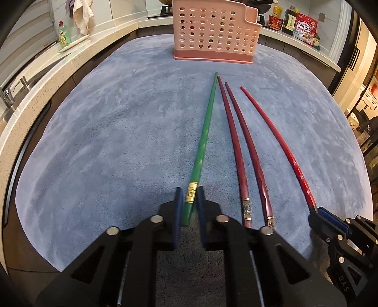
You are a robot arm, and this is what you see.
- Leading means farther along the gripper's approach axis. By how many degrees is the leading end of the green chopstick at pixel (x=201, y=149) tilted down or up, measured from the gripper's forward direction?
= 44 degrees up
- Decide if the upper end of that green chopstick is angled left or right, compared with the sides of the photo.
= right
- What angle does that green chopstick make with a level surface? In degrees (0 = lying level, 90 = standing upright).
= 0 degrees
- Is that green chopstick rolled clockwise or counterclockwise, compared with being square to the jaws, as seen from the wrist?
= clockwise
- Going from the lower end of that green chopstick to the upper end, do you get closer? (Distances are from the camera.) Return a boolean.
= false
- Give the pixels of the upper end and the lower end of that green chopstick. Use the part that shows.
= (x=216, y=72) and (x=183, y=226)
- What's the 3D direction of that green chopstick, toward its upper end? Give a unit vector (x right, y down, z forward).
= (0.22, -0.84, 0.49)
